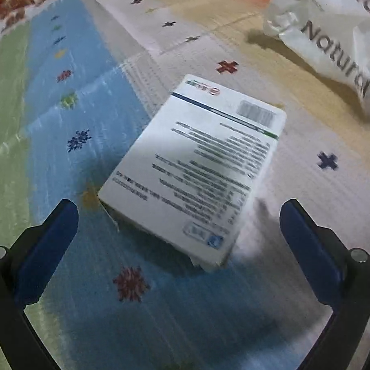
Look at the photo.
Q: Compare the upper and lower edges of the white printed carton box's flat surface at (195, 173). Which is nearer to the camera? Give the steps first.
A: Normal (right, down, forward): (-0.02, -0.35, -0.94)
Result: Lower
